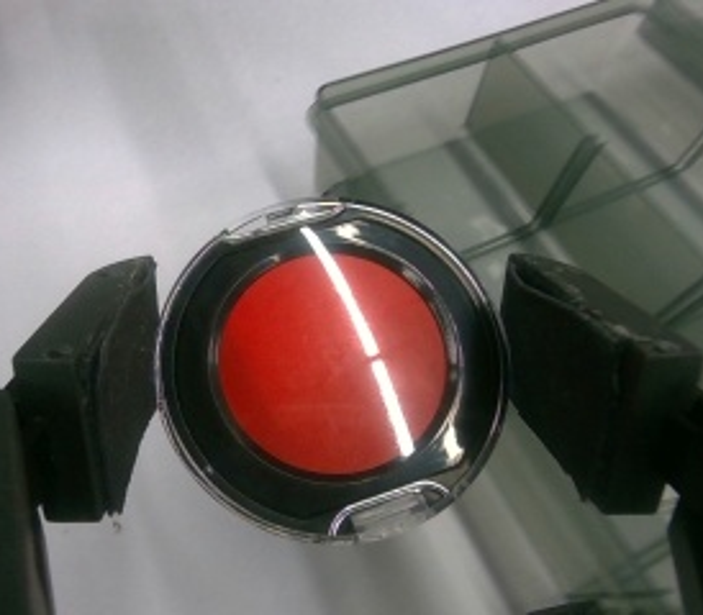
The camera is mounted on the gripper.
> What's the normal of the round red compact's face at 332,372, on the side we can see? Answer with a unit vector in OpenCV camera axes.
(0.08, -0.28, -0.96)
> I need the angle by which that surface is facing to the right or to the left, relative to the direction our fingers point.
to the left by 2°
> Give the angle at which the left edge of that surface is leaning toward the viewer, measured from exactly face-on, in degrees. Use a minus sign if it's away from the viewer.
3
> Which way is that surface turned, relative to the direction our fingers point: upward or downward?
upward
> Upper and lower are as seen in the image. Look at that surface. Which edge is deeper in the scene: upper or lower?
the upper edge
